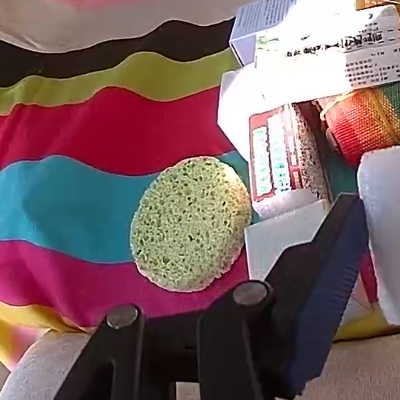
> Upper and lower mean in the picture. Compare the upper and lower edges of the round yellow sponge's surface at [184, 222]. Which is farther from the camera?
upper
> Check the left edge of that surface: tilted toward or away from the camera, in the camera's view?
away
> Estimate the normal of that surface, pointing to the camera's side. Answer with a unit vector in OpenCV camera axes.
x=-0.57, y=-0.49, z=-0.66
